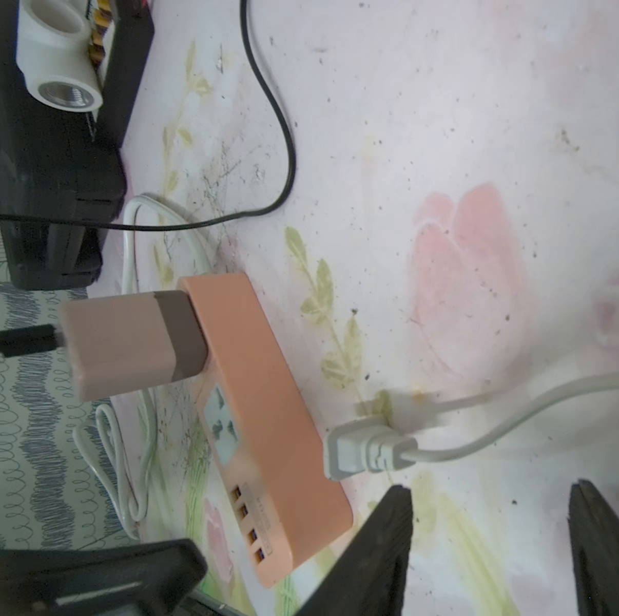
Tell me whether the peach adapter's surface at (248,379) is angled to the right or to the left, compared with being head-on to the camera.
Right.
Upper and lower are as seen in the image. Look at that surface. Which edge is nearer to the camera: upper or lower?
Lower.
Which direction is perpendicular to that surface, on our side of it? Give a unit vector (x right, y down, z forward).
[0.26, -0.58, -0.77]
